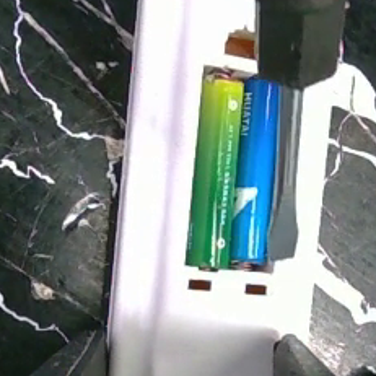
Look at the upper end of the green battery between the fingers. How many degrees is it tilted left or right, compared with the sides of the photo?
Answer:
Right by 5 degrees
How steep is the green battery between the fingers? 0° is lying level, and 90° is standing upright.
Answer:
1 degree
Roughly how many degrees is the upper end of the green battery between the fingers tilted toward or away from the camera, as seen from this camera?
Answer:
Away by 7 degrees
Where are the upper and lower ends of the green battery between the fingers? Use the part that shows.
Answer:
(223,76) and (205,268)
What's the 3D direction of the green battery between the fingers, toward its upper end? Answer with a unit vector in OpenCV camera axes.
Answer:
x=0.09, y=-0.99, z=0.09
